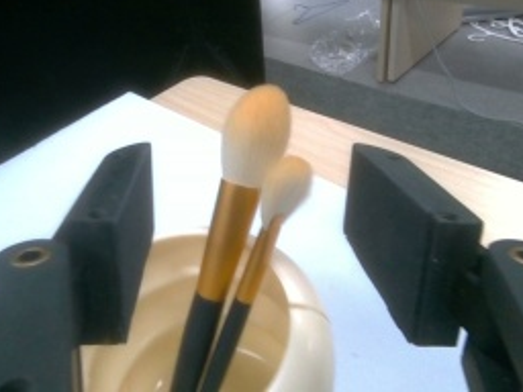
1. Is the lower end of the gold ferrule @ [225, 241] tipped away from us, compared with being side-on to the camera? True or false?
true
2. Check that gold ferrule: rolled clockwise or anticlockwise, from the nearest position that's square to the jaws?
clockwise
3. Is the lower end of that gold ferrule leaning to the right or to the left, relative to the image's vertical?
to the left
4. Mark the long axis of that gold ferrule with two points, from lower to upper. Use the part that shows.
[210, 300] and [240, 184]
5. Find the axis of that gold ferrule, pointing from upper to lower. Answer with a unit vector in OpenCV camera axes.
(-0.25, 0.93, 0.27)
